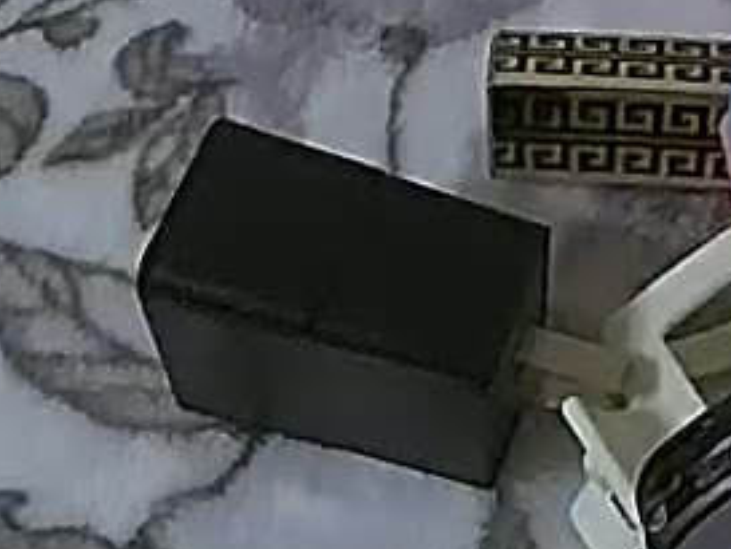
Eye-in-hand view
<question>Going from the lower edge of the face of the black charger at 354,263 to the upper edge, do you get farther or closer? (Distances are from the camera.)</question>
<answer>farther</answer>
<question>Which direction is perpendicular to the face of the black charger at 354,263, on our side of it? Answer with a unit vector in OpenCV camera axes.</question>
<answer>[-0.04, -0.49, -0.87]</answer>
